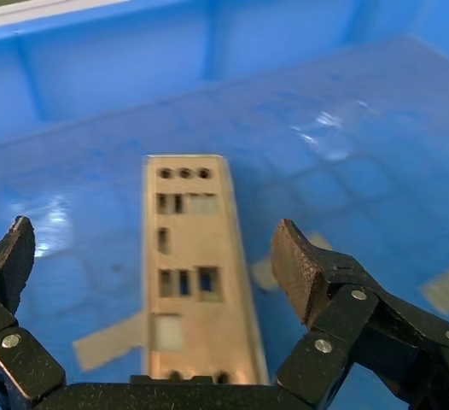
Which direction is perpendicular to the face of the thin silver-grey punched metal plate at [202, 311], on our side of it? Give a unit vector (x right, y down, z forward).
(0.15, -0.60, -0.79)
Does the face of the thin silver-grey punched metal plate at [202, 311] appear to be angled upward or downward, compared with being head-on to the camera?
up
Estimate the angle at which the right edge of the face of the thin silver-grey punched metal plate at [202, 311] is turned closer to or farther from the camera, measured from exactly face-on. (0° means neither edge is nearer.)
farther by 7 degrees
